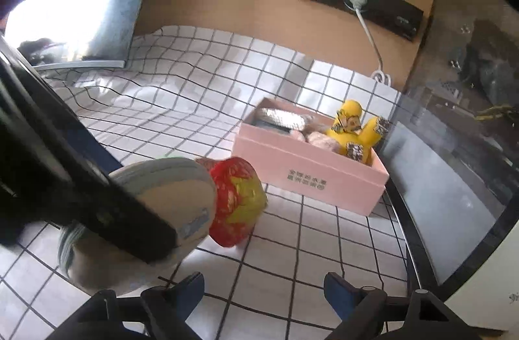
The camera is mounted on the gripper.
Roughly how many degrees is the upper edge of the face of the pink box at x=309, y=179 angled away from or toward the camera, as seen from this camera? toward the camera by 25 degrees
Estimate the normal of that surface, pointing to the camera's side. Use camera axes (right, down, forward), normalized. (-0.13, 0.39, -0.91)
